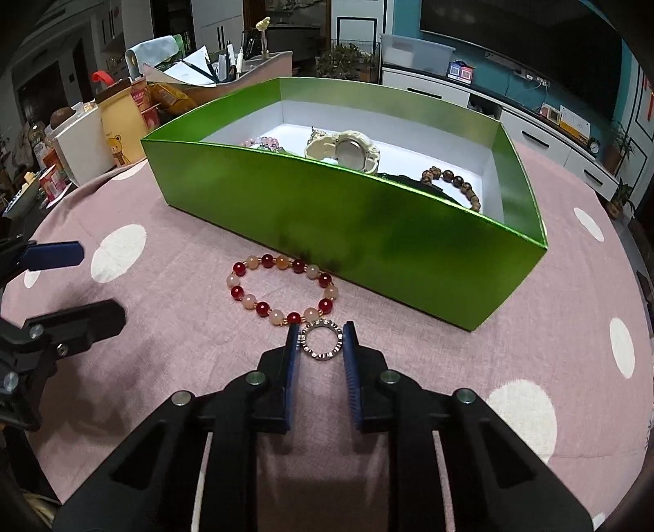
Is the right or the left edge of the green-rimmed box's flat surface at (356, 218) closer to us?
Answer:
Right.
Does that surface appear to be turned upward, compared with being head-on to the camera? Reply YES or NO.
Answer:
NO
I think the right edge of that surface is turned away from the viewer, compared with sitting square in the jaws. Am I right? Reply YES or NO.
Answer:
NO
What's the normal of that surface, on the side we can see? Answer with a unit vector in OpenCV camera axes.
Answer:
[-0.46, 0.70, -0.54]
